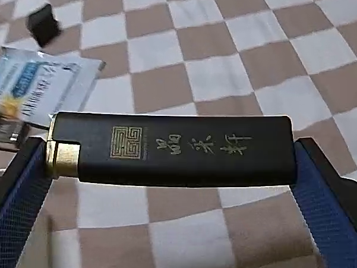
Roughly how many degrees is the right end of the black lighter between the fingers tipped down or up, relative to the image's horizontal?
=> 3 degrees down
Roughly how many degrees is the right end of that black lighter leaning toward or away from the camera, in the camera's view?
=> 0 degrees
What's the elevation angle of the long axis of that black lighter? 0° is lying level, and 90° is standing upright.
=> 11 degrees
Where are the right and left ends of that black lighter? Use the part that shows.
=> (297, 155) and (45, 142)
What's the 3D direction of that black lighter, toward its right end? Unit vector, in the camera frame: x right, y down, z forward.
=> x=1.00, y=0.05, z=0.01
